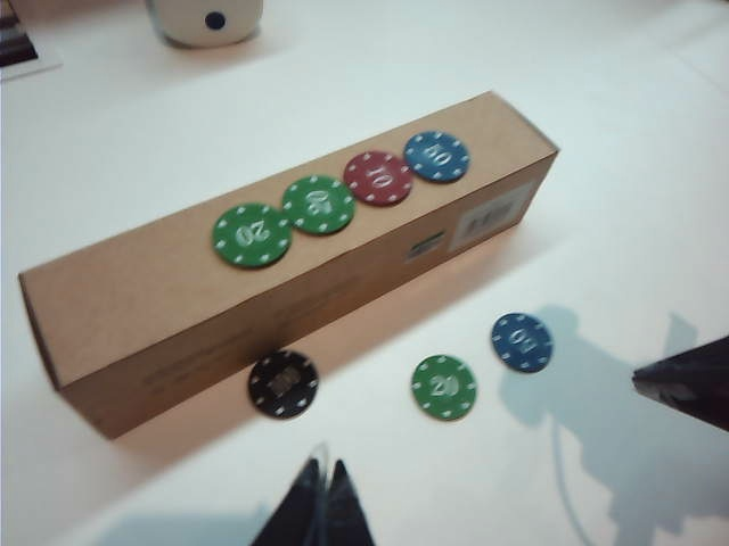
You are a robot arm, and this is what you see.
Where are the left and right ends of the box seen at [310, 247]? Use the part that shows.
[47, 374] and [548, 130]
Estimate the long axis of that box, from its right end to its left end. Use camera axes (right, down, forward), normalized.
[-0.83, 0.44, -0.35]
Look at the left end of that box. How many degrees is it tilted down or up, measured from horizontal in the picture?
Down by 26°.
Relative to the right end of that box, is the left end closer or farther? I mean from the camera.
Closer.
